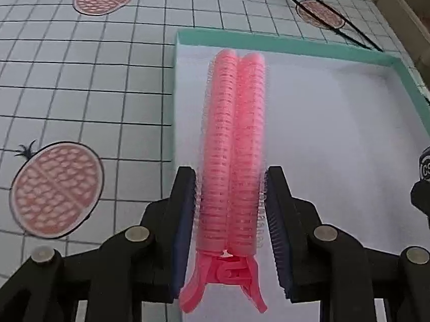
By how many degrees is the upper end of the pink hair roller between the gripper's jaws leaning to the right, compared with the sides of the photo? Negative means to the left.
3

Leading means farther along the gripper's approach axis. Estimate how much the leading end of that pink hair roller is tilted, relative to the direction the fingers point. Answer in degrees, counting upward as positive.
50

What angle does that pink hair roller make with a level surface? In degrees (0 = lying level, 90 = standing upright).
16°.

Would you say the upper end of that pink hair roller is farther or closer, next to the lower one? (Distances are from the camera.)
Farther.

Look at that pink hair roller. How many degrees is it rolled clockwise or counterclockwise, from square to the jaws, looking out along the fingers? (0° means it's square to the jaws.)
Clockwise by 4°.

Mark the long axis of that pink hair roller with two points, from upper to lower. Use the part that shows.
(236, 50) and (224, 315)

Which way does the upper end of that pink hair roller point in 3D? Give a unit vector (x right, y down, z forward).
(0.06, -0.97, 0.22)

